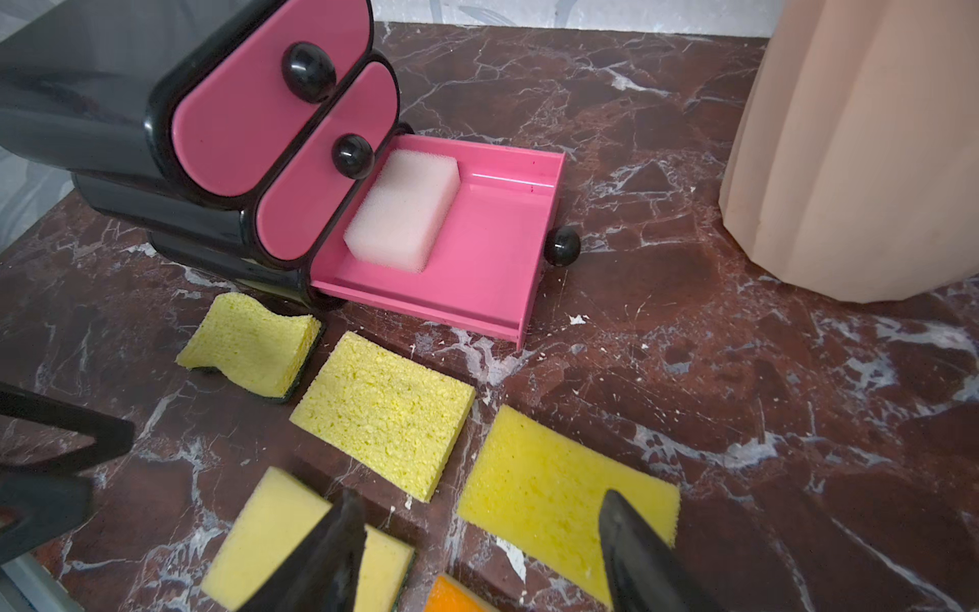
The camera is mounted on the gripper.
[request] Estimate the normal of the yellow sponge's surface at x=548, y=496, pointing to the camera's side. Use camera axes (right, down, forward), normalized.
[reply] (-0.14, -0.48, -0.86)
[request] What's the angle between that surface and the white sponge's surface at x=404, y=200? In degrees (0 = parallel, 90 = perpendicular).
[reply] 7°
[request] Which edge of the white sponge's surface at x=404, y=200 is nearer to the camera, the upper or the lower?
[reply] lower
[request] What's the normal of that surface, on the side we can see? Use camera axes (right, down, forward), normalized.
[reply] (-0.03, -0.45, -0.89)
